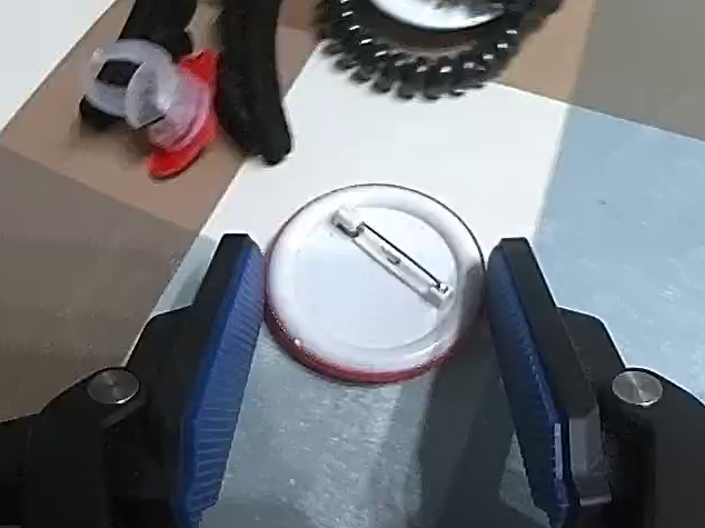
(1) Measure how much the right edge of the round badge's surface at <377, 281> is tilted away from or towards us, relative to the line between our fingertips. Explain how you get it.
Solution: Normal (right, down, forward): x=-0.03, y=-0.48, z=-0.88
Line between the fingertips: x=1.00, y=0.01, z=-0.03
Result: 0°
